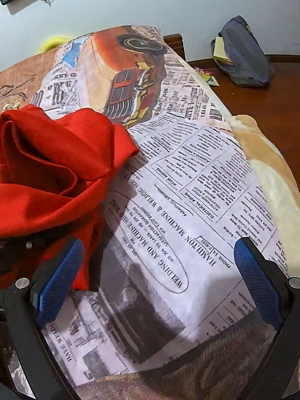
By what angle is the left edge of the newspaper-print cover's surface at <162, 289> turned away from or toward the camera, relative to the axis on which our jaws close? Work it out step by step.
Normal (right, down, forward): x=-0.29, y=-0.50, z=-0.82
Line between the fingertips: x=1.00, y=0.00, z=-0.03
Result: 16 deg away from the camera

